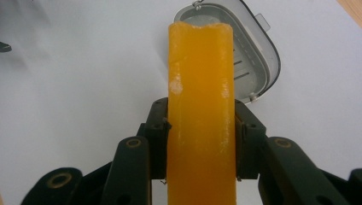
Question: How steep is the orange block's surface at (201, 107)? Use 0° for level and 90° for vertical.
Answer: 7°

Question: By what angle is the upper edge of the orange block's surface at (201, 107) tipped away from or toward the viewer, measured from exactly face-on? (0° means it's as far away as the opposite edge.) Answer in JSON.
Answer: {"direction": "away", "degrees": 5}

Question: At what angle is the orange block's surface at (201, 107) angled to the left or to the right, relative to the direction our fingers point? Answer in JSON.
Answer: {"direction": "left", "degrees": 4}

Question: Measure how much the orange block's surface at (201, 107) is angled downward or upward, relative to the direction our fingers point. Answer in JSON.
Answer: {"direction": "up", "degrees": 24}

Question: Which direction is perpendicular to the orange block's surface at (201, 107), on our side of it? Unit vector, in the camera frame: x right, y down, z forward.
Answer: x=-0.06, y=-0.11, z=-0.99

